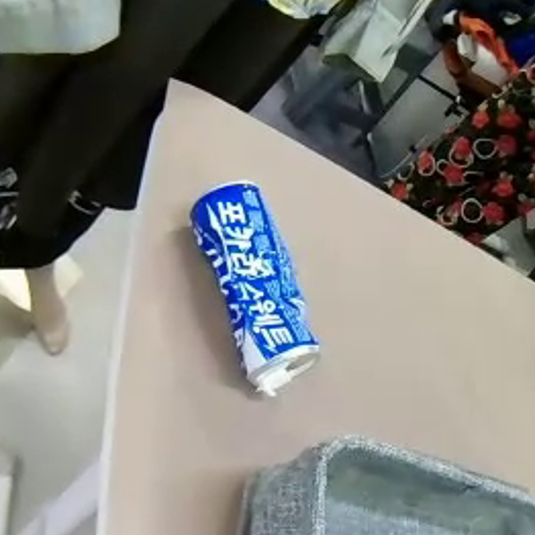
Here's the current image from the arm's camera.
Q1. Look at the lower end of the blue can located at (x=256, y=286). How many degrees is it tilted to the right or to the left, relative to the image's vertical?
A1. right by 19 degrees

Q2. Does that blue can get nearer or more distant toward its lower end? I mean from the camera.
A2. nearer

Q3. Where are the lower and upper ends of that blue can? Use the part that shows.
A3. (x=291, y=387) and (x=223, y=185)

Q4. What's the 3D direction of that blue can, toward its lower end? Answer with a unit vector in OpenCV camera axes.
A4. [0.31, 0.88, -0.35]

